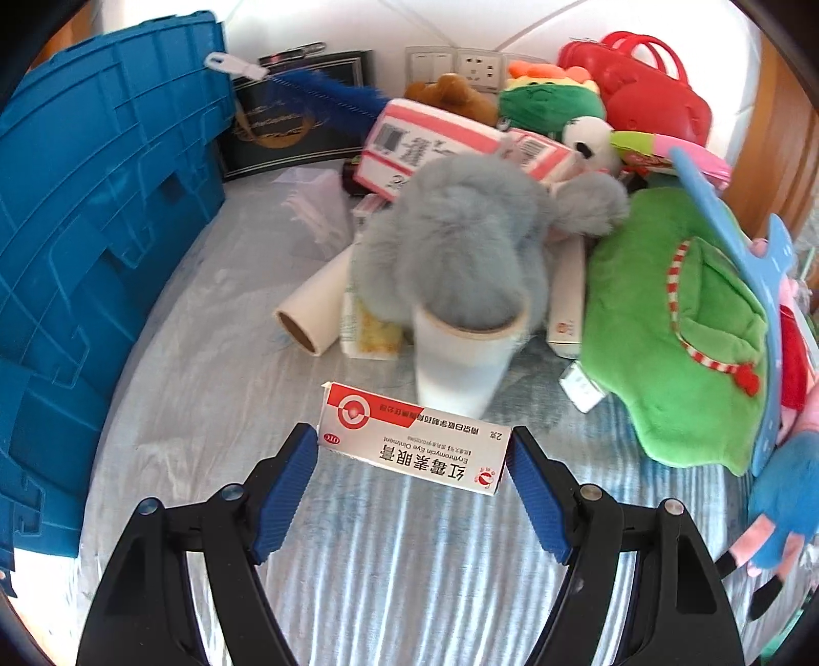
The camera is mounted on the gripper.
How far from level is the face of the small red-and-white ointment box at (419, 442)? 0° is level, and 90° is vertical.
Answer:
21°
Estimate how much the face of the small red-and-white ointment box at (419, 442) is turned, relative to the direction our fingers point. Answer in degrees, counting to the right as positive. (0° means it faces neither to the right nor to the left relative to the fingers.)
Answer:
-10
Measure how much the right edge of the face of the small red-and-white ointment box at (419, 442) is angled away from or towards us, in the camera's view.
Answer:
6° towards
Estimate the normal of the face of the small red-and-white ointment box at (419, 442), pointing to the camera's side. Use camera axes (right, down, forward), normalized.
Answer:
x=-0.13, y=-0.28, z=-0.95
